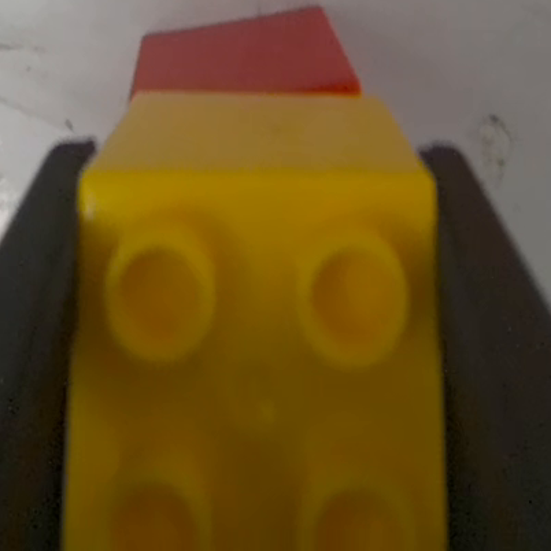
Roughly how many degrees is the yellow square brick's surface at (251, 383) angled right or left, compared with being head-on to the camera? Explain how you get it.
Normal (right, down, forward): (0.05, 0.35, -0.94)
Result: 1 degree right

